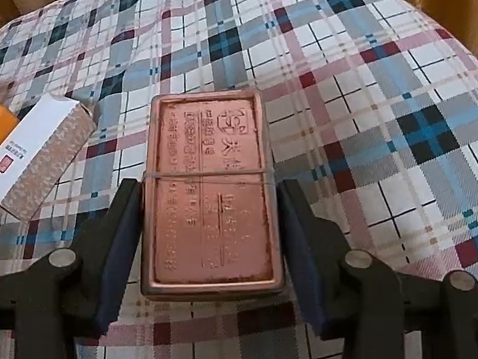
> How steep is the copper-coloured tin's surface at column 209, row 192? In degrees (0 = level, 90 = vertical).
16 degrees.
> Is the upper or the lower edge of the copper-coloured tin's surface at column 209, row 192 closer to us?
Lower.
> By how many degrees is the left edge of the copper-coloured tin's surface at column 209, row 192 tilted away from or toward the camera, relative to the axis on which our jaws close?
Away by 7 degrees.
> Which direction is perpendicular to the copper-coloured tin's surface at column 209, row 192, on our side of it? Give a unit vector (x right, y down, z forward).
[-0.04, -0.43, -0.90]
